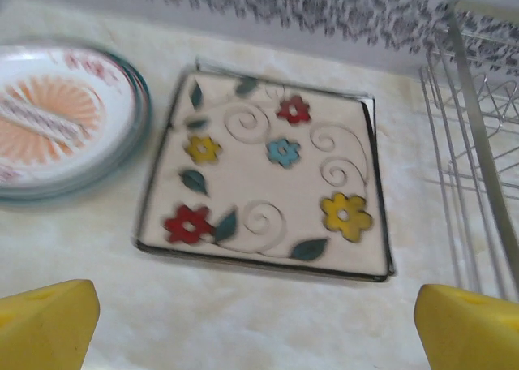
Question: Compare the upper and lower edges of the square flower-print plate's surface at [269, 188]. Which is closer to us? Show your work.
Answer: Normal (right, down, forward): [0.14, -0.51, -0.85]
Result: The lower edge

